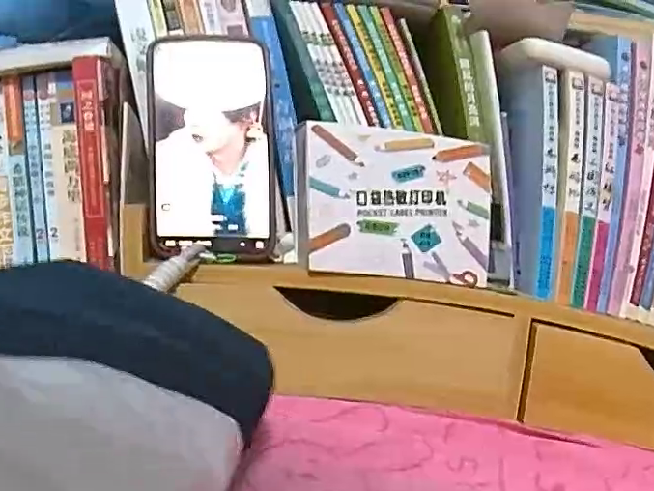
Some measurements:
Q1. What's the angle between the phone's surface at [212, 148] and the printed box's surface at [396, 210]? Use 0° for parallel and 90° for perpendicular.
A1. 13 degrees.

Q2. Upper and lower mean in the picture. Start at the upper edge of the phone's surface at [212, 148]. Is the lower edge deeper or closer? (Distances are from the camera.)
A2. Closer.

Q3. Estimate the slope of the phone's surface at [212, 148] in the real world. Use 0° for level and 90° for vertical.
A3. 73 degrees.

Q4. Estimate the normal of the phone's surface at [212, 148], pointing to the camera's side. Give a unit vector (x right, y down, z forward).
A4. x=0.16, y=-0.21, z=-0.96

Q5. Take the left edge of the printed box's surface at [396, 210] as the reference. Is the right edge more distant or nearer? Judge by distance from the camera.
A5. More distant.

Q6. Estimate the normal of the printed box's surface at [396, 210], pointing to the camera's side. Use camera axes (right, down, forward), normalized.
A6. x=0.19, y=0.02, z=-0.98

